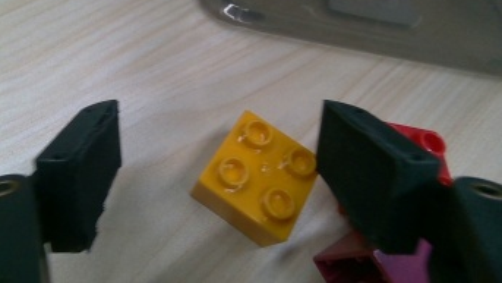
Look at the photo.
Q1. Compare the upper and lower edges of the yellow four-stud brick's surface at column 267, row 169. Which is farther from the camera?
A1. The upper edge.

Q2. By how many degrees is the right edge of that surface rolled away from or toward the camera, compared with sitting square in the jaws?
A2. 5 deg away from the camera.

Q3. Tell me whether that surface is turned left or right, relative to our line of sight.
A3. Right.

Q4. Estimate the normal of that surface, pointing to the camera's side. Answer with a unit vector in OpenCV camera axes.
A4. (0.26, -0.35, -0.90)

